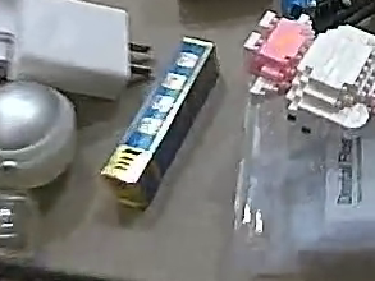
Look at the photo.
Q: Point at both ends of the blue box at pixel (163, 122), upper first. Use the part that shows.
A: (209, 41) and (117, 202)
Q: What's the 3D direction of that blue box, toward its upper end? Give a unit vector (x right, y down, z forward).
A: x=0.41, y=-0.78, z=0.47
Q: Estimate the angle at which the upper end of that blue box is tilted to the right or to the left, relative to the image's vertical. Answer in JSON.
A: {"direction": "right", "degrees": 30}
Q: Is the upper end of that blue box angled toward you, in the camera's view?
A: Nope.
